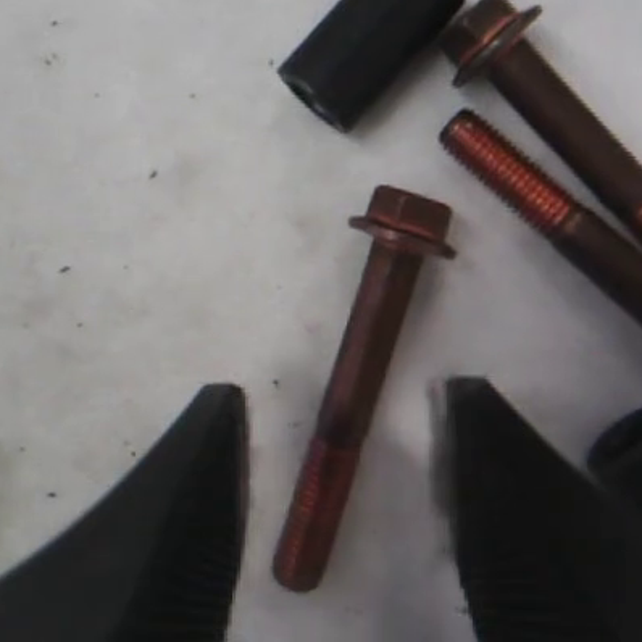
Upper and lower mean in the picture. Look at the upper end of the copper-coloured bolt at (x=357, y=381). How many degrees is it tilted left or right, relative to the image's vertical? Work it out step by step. Ends: upper (x=417, y=195); lower (x=292, y=590)
Result: 18° right.
